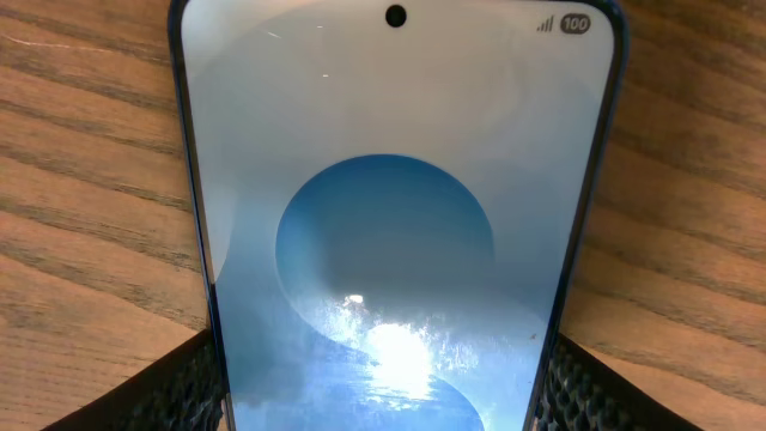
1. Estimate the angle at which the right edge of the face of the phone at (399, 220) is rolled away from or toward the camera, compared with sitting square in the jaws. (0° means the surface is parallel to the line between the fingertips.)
1 degree toward the camera
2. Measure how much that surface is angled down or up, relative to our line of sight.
21 degrees down
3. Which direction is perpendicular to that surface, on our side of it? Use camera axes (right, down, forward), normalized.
x=-0.02, y=0.35, z=-0.94
